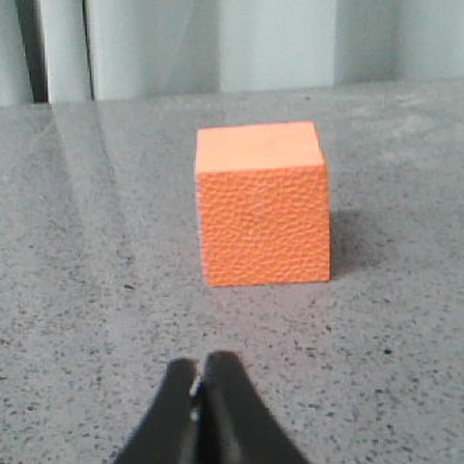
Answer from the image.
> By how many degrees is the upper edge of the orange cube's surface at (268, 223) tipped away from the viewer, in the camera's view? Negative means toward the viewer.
-27
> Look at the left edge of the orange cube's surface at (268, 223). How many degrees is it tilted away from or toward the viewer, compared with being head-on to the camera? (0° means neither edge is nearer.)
3° toward the viewer
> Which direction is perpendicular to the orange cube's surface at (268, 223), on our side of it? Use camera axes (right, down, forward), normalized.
[0.00, 0.47, -0.88]
